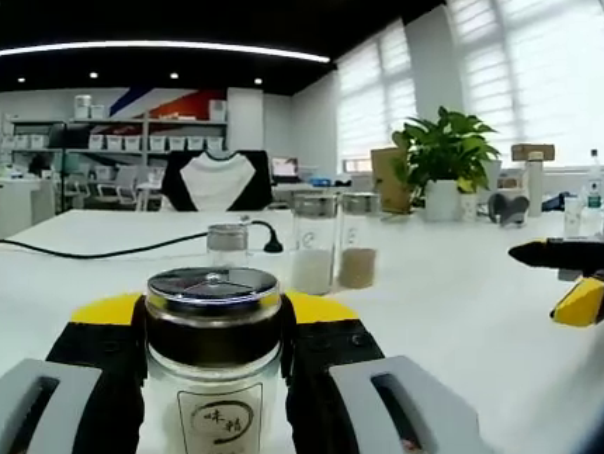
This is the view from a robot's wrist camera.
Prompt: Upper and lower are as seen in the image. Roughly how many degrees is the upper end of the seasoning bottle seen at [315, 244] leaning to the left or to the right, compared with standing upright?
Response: 3° left

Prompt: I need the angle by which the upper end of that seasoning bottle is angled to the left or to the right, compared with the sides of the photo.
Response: 1° right

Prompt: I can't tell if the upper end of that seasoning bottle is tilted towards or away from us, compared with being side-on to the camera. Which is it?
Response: towards

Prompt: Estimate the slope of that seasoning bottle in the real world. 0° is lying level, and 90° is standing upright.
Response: 87°

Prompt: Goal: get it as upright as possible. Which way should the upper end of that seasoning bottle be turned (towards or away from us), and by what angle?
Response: 0°

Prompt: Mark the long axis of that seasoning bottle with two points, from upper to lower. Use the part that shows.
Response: [314, 193] and [313, 294]

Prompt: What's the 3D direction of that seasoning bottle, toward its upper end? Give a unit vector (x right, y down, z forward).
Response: (-0.01, -0.98, -0.19)

